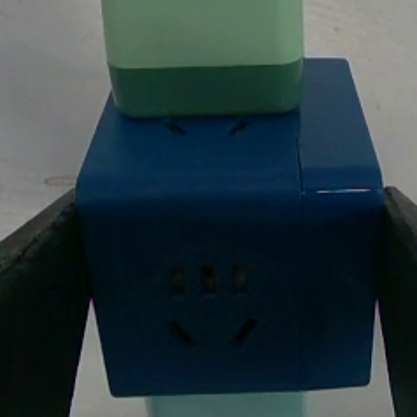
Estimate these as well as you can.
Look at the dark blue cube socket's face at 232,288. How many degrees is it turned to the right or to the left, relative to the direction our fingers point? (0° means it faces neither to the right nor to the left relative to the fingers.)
3° to the right
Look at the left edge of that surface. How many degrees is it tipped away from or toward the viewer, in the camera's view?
0°
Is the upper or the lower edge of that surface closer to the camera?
the upper edge
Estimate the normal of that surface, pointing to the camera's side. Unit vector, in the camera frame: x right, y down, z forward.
(-0.03, 0.51, -0.86)
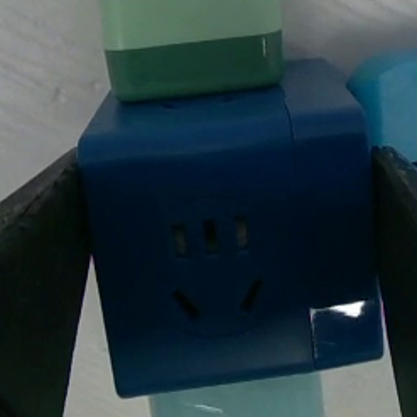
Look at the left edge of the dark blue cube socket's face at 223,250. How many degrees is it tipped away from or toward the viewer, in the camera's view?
1° away from the viewer
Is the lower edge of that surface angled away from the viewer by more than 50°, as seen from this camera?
no
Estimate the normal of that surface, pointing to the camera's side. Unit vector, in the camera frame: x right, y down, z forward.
(-0.04, 0.41, -0.91)
